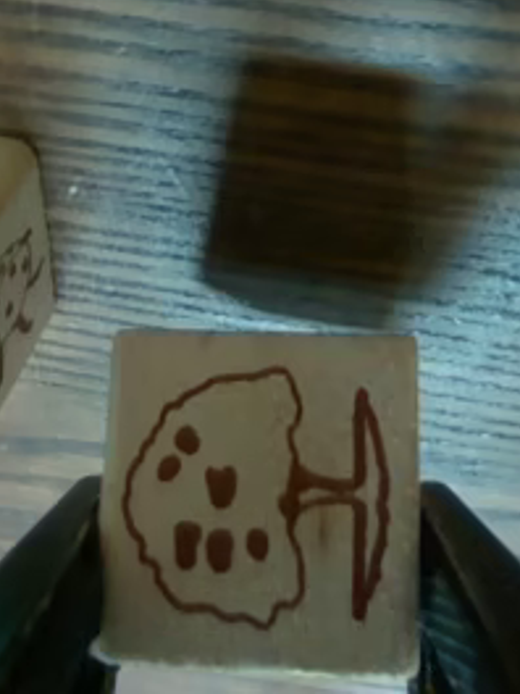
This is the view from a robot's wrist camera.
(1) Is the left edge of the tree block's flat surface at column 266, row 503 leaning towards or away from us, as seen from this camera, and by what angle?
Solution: away by 2 degrees
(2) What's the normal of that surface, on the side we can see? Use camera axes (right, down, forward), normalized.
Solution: x=-0.03, y=-0.13, z=-0.99
